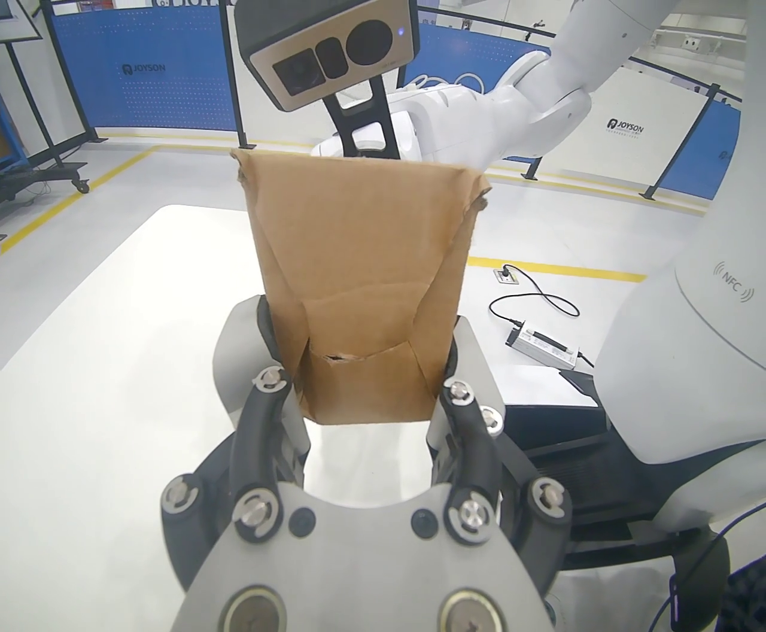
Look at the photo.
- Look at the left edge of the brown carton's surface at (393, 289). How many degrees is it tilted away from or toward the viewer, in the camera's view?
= toward by 6°
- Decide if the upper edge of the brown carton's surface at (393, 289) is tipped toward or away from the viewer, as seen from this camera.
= toward
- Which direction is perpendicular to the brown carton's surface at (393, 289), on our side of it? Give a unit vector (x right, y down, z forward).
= x=0.06, y=0.43, z=-0.90
